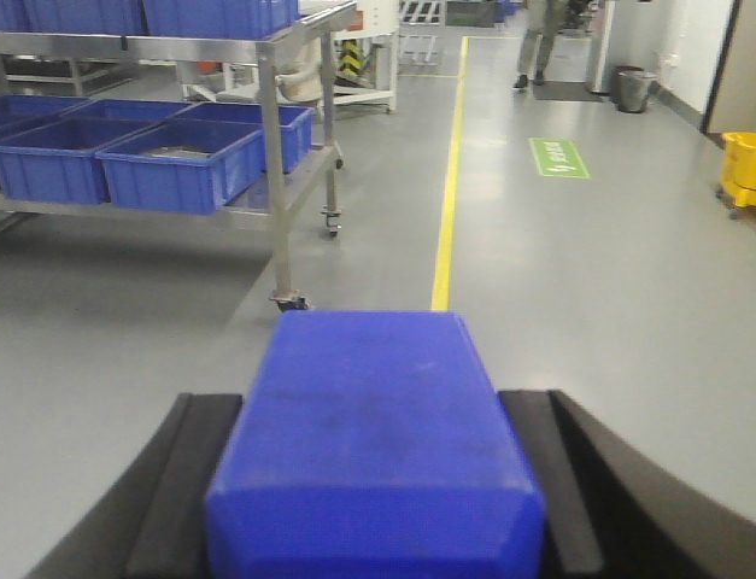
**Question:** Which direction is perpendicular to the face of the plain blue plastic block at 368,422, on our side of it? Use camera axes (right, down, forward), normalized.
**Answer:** x=0.00, y=-0.90, z=-0.43

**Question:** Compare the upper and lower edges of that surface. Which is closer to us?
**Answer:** The lower edge.

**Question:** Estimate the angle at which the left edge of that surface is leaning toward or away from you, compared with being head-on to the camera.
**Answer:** 1° away from me.

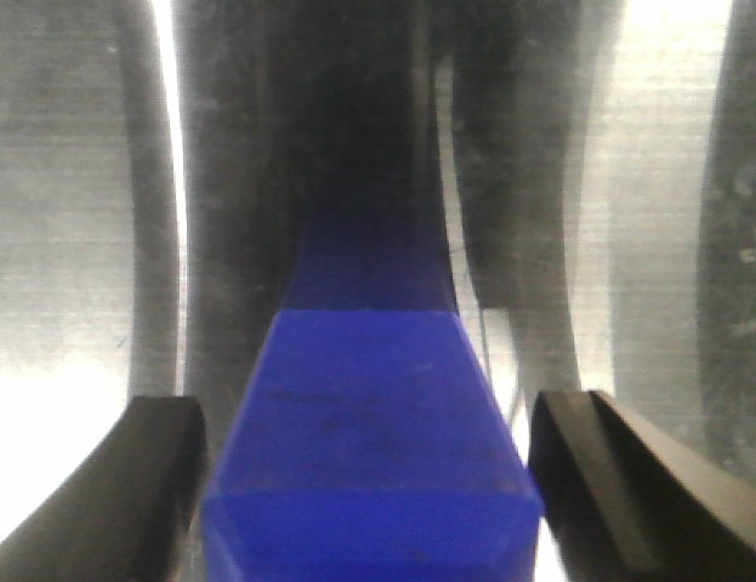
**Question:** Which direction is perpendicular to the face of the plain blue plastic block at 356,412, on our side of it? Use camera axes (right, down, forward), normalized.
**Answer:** x=0.01, y=-0.95, z=-0.32

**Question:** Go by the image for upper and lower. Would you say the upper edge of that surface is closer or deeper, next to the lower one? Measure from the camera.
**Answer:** Deeper.

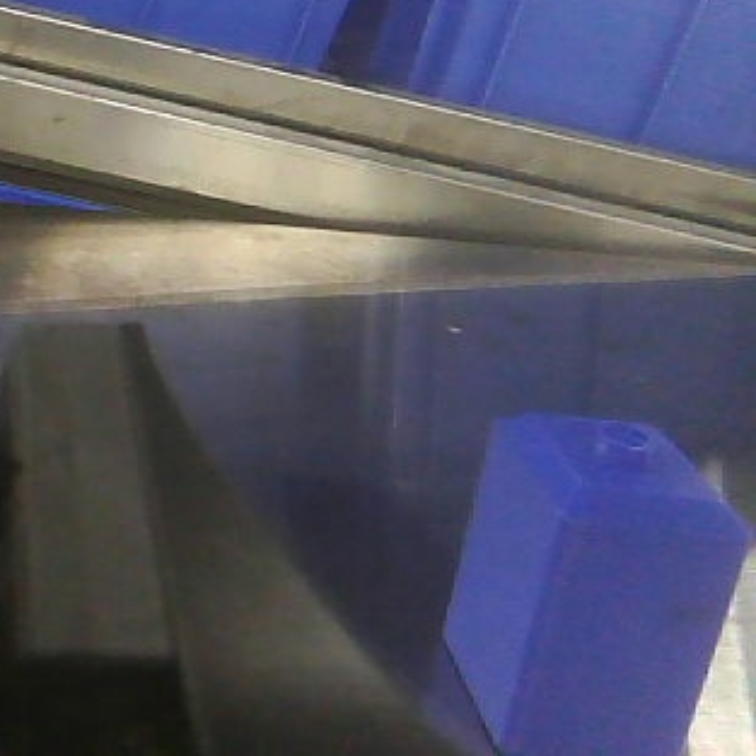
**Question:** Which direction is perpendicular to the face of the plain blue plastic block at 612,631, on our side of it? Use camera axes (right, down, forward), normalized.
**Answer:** x=0.23, y=0.47, z=-0.85

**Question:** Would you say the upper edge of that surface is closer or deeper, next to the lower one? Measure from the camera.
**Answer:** Closer.

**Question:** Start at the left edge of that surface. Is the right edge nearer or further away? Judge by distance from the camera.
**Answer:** Further away.

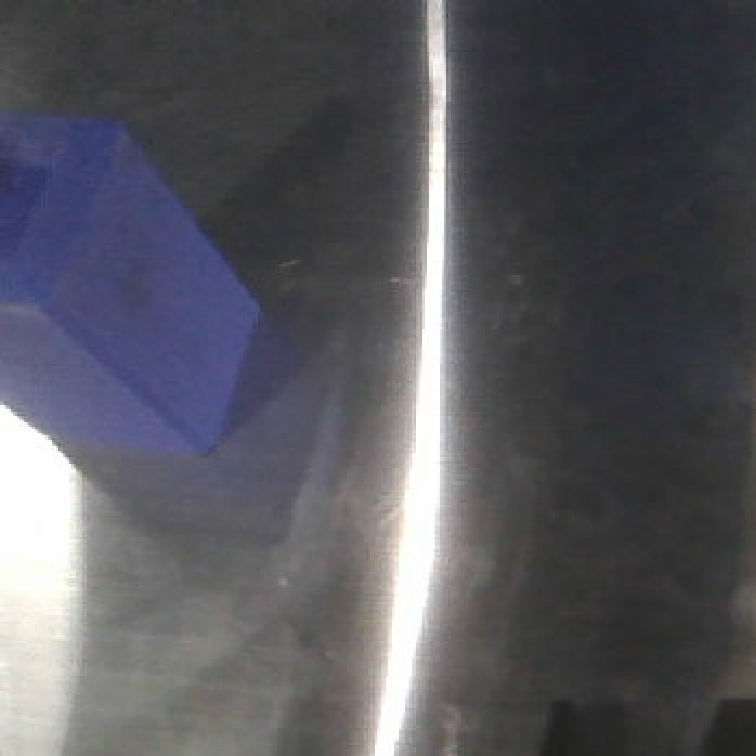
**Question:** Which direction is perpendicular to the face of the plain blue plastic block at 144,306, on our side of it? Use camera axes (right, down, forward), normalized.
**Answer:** x=0.91, y=0.04, z=-0.42

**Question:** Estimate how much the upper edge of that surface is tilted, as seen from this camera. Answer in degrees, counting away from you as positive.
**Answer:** -1

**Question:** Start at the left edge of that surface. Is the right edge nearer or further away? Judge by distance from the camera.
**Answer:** Further away.

